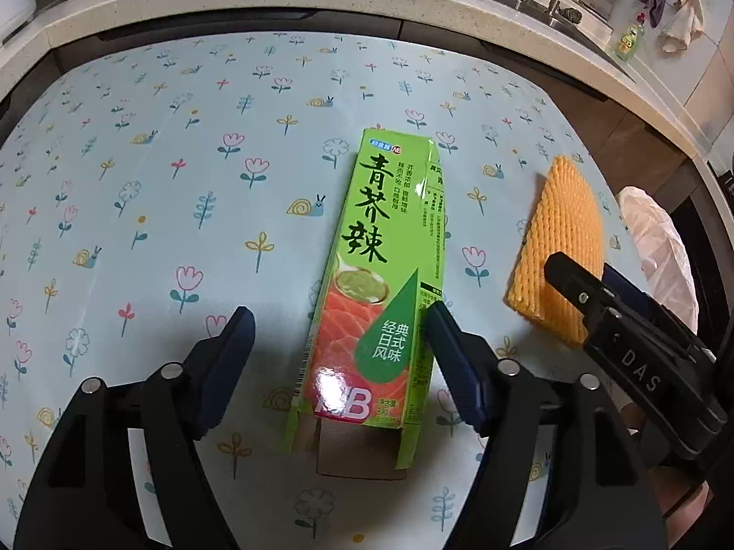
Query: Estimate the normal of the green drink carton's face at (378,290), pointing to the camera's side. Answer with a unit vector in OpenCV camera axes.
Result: [0.18, -0.39, -0.90]
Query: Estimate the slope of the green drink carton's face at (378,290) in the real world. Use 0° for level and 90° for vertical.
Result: 0 degrees.
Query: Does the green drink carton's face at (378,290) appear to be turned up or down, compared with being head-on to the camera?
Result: Up.
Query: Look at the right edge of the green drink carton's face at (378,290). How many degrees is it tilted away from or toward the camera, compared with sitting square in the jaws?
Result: Away by 5 degrees.
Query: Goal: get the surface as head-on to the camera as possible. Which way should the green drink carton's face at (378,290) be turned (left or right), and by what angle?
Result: Turn it left by 13 degrees.
